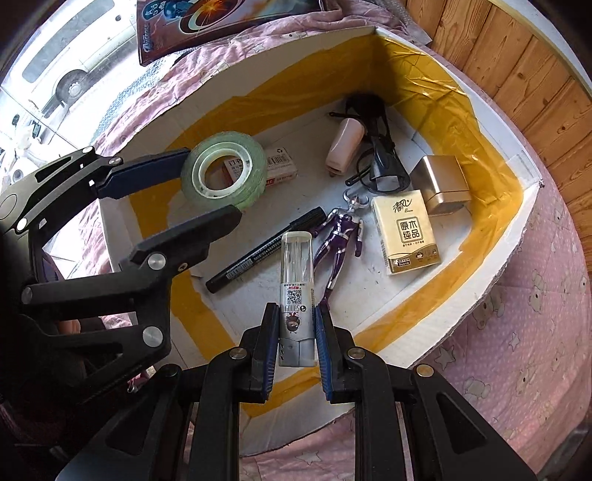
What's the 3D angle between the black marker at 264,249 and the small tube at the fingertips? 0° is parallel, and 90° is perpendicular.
57°
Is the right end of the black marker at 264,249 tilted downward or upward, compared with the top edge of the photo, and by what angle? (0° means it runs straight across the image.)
upward by 36°
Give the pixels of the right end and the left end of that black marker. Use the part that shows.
322,208 and 208,290
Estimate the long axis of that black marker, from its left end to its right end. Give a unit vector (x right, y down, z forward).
x=0.81, y=-0.58, z=0.09
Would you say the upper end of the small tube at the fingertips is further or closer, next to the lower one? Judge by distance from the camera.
further
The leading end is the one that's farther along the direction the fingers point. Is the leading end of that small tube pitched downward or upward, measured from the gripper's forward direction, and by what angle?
upward by 46°
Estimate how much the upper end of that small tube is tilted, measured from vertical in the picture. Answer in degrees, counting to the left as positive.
0
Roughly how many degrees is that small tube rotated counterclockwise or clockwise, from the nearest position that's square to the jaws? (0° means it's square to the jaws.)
0°
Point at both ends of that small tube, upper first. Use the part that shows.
297,231 and 297,366
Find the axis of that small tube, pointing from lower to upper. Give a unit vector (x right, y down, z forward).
x=0.01, y=-0.85, z=0.53
